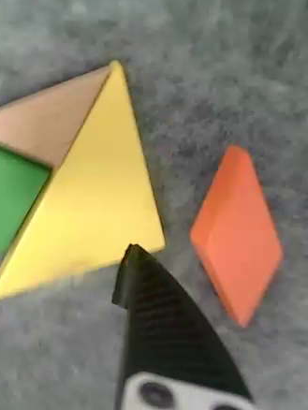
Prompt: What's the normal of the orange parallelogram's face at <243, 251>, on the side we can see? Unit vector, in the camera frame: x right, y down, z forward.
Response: [0.45, 0.42, -0.79]

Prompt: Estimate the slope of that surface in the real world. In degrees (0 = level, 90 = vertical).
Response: 11 deg

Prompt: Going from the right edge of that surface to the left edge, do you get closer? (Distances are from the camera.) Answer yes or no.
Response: Yes

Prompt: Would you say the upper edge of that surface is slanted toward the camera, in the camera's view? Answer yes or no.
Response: Yes

